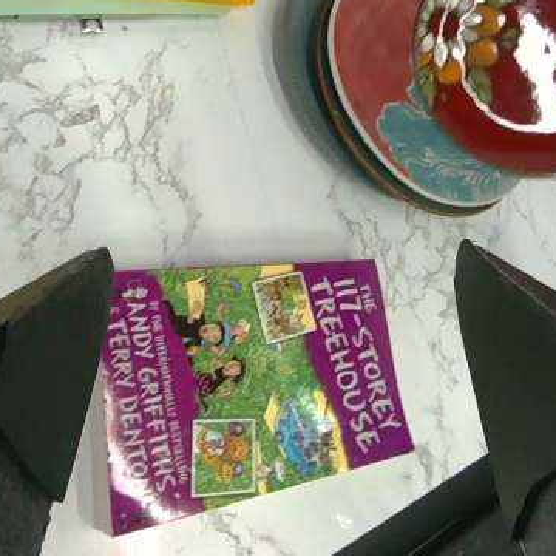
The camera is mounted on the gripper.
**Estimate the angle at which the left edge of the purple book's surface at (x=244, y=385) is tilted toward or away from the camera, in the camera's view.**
Toward by 29 degrees

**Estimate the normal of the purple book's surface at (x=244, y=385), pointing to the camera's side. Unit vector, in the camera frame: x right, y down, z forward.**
[0.52, -0.17, -0.83]

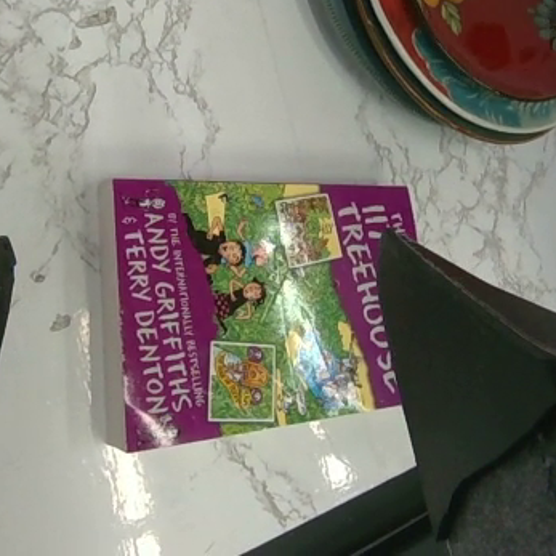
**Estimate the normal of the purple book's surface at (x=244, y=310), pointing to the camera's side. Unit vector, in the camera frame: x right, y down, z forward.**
[0.54, -0.09, -0.83]

